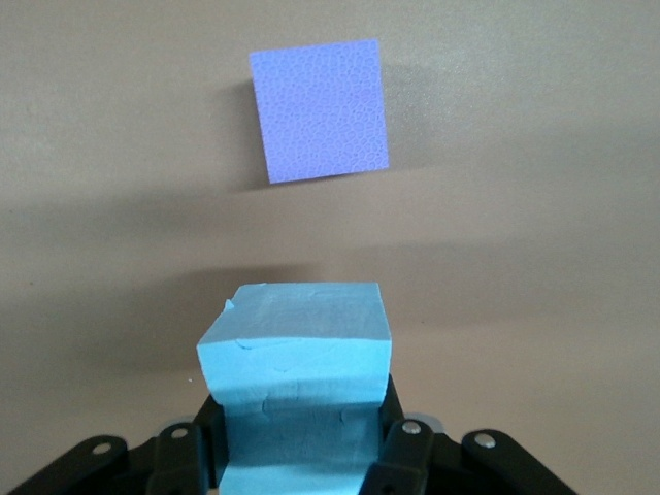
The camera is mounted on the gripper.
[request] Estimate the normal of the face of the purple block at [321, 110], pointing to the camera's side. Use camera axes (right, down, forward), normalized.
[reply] [0.09, 0.26, -0.96]
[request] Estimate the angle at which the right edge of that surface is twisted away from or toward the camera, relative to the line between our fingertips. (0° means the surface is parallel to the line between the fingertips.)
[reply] 5° away
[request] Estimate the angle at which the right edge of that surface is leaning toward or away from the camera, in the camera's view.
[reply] 4° away
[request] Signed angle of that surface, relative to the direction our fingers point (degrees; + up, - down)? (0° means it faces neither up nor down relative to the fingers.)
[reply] -9
